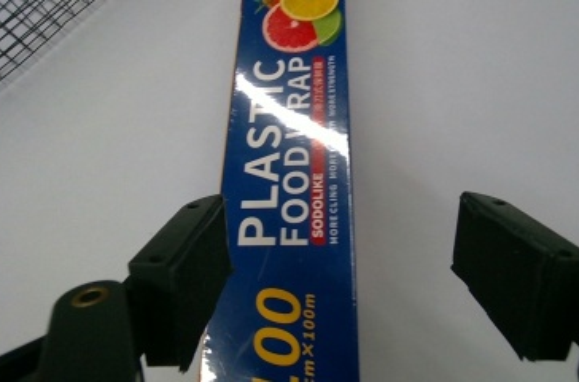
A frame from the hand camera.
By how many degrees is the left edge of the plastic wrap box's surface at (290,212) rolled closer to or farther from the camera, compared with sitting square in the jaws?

6 degrees farther

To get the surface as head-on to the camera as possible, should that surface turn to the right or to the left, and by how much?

turn it 10 degrees right

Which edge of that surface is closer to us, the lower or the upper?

lower

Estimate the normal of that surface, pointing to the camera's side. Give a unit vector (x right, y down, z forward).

[-0.16, -0.38, -0.91]

